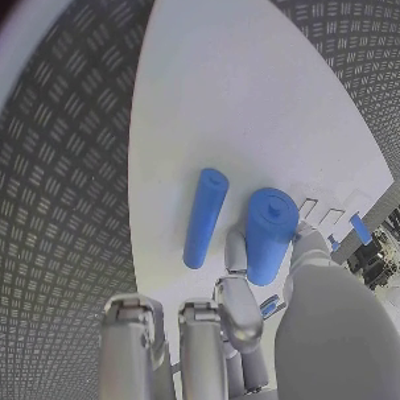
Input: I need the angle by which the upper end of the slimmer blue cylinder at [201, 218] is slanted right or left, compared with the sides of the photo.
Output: right by 15 degrees
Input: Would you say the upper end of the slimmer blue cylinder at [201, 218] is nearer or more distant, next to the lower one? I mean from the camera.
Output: nearer
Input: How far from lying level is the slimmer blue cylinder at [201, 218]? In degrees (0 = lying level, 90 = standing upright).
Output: 1 degree
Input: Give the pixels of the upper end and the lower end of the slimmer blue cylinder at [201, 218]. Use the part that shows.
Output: [216, 170] and [190, 268]
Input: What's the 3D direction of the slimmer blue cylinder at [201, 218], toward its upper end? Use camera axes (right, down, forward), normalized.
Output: x=0.25, y=-0.80, z=-0.55
